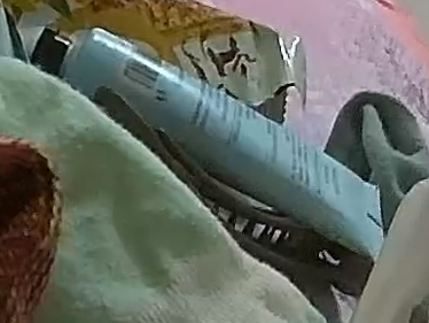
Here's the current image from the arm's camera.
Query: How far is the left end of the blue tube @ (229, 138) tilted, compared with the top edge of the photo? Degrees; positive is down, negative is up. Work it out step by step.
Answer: Ends: left (66, 41); right (382, 244)
Result: -33
